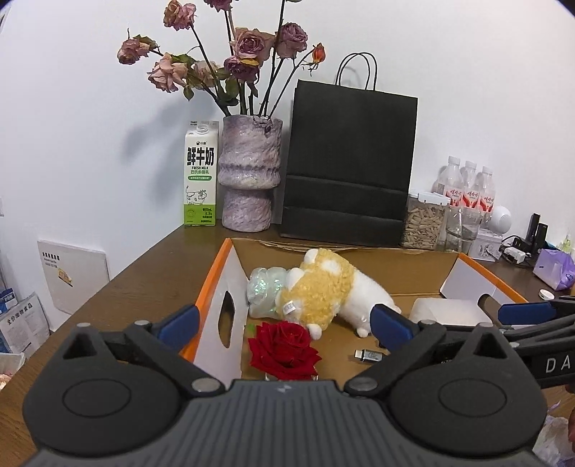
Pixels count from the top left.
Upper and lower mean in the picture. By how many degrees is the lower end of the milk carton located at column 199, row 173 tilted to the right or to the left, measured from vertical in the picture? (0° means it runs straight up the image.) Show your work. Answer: Ends: lower column 199, row 226; upper column 202, row 120
Result: 2° left
